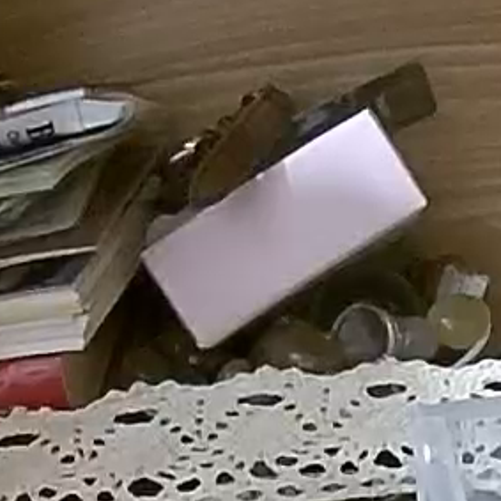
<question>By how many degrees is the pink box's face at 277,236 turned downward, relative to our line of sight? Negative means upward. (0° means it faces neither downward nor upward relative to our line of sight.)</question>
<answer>0</answer>
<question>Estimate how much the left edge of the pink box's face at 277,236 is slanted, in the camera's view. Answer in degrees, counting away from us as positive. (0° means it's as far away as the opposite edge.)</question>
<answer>3</answer>
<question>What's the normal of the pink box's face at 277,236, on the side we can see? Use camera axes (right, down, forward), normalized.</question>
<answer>[-0.08, 0.01, -1.00]</answer>
